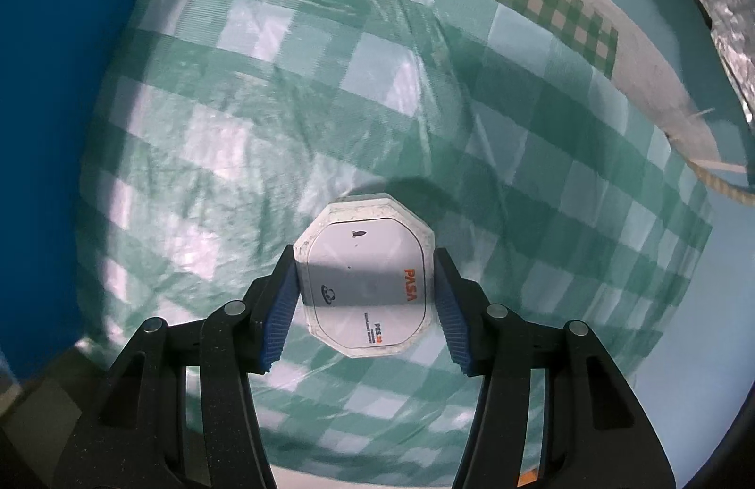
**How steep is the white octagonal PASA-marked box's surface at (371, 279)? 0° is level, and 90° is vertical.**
10 degrees

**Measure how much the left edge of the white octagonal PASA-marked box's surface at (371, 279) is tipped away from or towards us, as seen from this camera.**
0 degrees

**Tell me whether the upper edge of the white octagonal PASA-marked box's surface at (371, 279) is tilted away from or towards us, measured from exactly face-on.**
towards

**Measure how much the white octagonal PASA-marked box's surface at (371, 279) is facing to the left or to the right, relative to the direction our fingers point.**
2 degrees left

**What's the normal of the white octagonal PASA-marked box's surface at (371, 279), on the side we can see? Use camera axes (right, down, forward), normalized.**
x=0.01, y=0.17, z=-0.98

